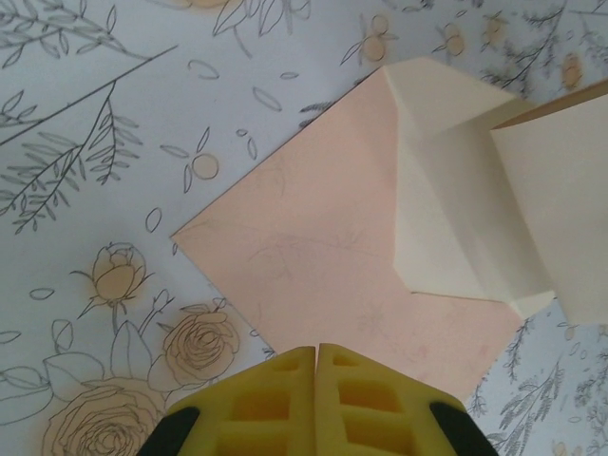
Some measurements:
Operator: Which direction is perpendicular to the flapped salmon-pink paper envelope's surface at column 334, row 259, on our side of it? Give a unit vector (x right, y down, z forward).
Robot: [0.40, 0.05, -0.91]
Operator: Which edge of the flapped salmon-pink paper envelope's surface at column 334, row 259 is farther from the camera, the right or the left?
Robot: right
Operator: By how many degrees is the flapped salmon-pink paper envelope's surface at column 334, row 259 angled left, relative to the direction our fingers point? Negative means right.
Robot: -27
